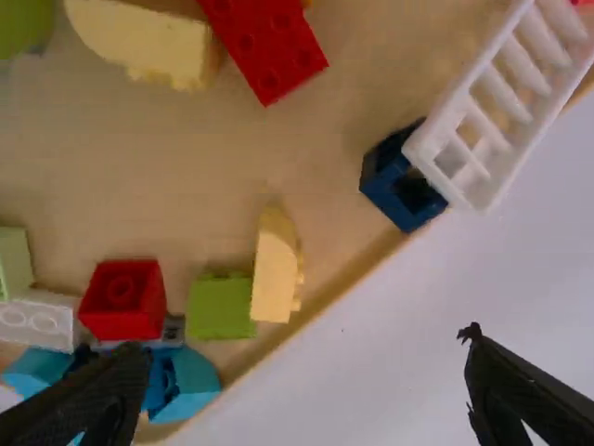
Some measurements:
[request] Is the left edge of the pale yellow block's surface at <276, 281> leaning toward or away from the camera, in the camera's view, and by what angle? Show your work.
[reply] Normal (right, down, forward): x=0.04, y=0.39, z=-0.92
Result: 0 degrees.
